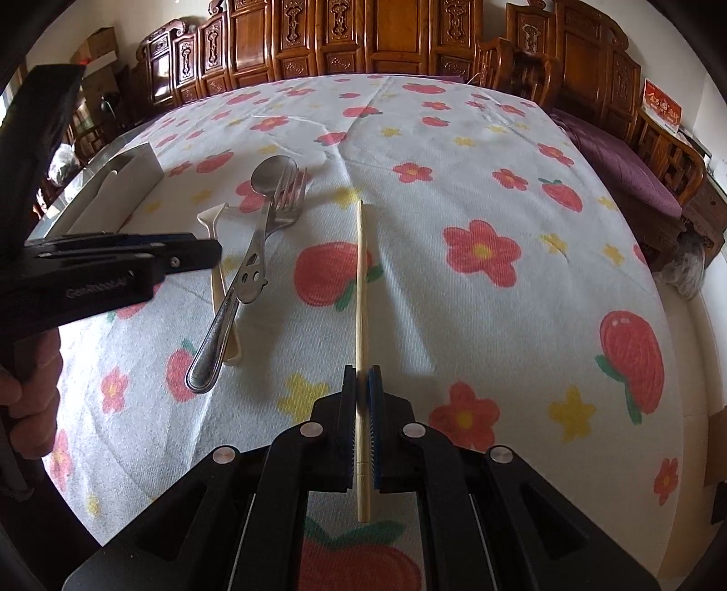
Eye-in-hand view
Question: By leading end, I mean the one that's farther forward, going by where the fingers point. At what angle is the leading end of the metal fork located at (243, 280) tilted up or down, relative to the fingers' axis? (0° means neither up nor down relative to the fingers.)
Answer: 40 degrees up.

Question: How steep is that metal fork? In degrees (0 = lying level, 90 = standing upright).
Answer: 4 degrees.

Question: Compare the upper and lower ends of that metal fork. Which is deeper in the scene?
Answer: The upper end.

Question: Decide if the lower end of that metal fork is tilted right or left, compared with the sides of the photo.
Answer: Left.

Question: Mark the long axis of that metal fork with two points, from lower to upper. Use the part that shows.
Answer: (198, 394) and (303, 172)

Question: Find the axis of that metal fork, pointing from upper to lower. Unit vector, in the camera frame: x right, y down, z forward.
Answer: [-0.13, 0.79, -0.60]

